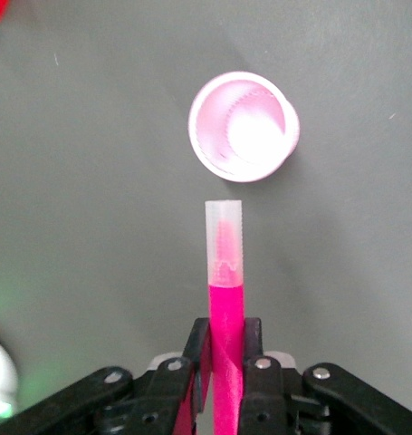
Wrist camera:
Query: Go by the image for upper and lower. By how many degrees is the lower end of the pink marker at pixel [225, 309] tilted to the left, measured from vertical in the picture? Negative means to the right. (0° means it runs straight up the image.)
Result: -1
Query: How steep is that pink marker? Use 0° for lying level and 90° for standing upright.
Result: 18 deg
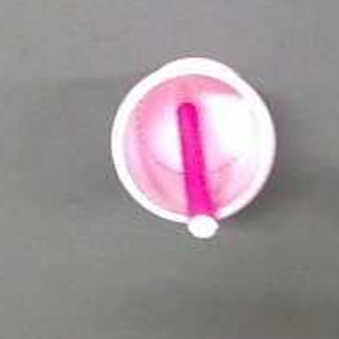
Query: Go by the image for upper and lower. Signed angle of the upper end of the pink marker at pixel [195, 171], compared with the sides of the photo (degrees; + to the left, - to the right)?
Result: 8
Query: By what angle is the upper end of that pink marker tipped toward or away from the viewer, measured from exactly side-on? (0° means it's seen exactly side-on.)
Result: 42 deg away
